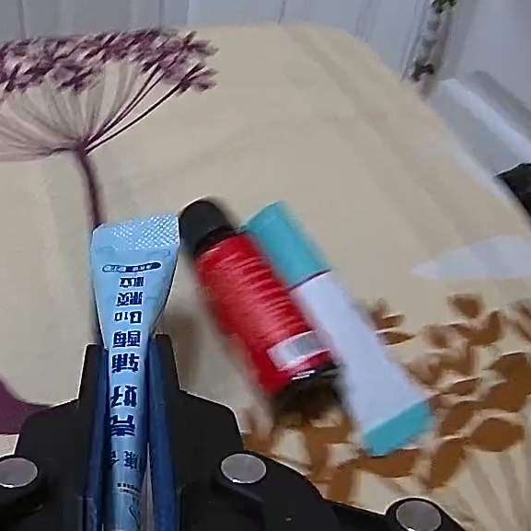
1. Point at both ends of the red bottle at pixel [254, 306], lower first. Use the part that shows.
[318, 407] and [188, 205]
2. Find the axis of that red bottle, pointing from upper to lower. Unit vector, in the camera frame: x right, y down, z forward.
(0.50, 0.70, -0.51)
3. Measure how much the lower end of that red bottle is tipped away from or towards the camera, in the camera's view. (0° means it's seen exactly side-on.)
Towards by 29 degrees
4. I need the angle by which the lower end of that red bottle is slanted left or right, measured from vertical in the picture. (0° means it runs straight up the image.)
Right by 33 degrees
